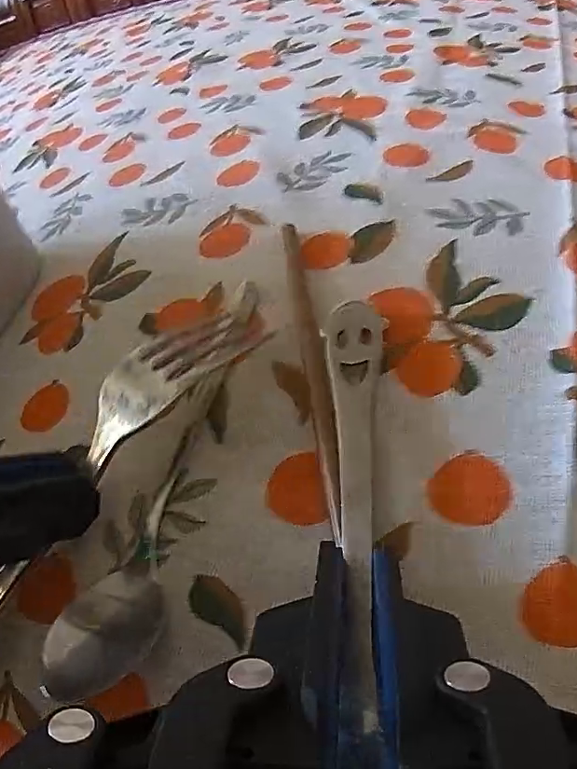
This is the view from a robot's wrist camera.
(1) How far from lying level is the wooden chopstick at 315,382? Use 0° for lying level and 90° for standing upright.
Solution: 0°
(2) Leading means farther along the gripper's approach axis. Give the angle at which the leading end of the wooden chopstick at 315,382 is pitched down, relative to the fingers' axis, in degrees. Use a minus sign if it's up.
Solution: -40
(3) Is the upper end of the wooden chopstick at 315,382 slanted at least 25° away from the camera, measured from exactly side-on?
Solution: yes
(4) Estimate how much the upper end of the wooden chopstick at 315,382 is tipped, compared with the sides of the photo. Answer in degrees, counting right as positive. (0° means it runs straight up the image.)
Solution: -9
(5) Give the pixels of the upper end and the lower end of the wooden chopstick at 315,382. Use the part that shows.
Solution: 290,223 and 343,541
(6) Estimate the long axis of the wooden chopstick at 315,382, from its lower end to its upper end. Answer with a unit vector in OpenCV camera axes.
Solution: (-0.10, -0.77, 0.63)
